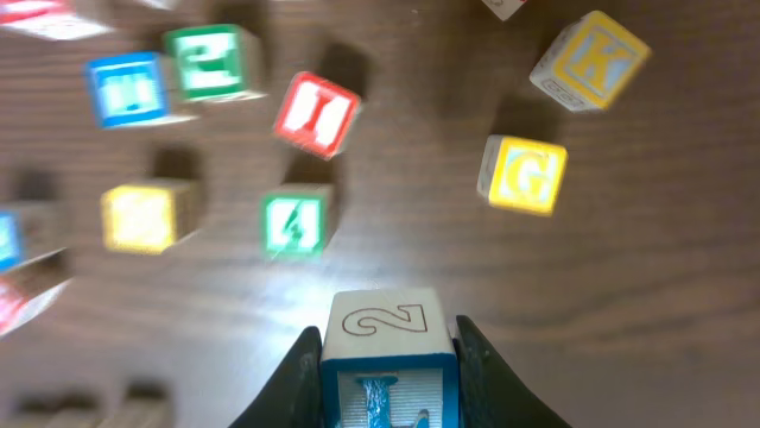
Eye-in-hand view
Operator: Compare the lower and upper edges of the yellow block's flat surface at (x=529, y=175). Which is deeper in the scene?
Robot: Lower
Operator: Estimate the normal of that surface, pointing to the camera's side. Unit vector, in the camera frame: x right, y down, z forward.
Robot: (-0.07, 0.23, -0.97)
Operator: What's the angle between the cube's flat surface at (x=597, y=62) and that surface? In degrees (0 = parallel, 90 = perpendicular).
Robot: 1°
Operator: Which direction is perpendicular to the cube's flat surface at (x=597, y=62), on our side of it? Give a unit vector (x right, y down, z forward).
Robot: (-0.06, 0.22, -0.97)
